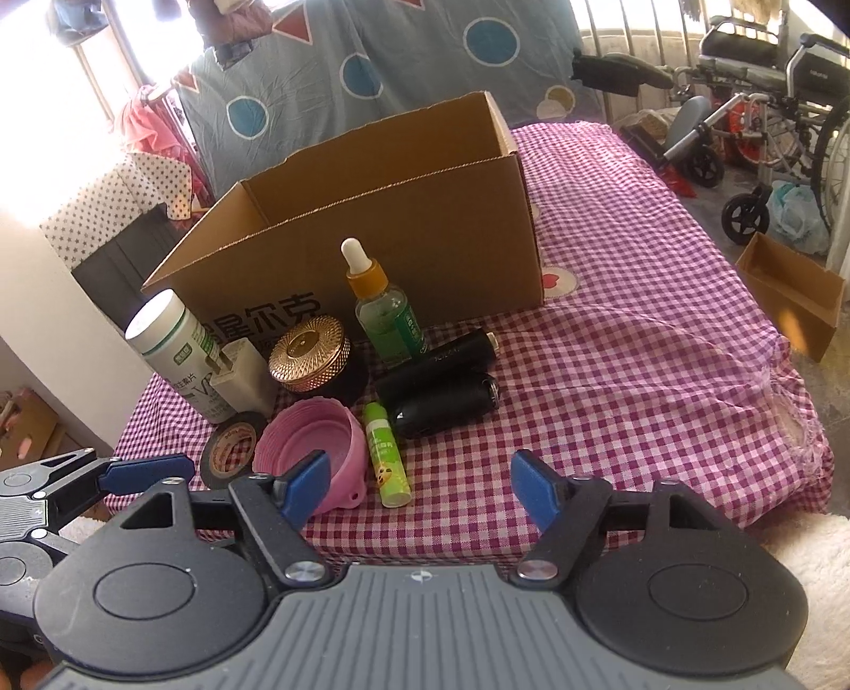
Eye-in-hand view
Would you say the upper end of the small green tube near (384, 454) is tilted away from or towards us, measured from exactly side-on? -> away
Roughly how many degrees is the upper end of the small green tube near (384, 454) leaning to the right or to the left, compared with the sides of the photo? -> left by 15 deg
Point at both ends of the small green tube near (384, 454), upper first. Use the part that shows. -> (370, 401) and (399, 507)
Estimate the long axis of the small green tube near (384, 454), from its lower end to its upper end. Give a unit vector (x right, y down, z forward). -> x=-0.27, y=-0.58, z=0.77
